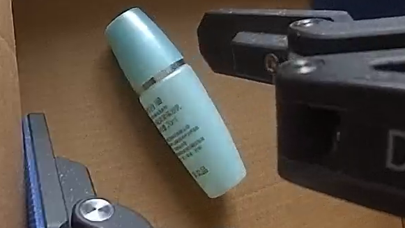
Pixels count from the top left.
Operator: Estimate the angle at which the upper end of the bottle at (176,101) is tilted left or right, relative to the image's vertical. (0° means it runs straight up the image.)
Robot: 33 degrees left
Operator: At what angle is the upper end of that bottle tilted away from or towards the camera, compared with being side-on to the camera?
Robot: 2 degrees towards
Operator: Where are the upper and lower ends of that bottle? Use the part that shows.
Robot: (119,16) and (229,189)
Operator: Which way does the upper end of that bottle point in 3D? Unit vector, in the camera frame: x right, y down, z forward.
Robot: [-0.55, -0.83, -0.10]
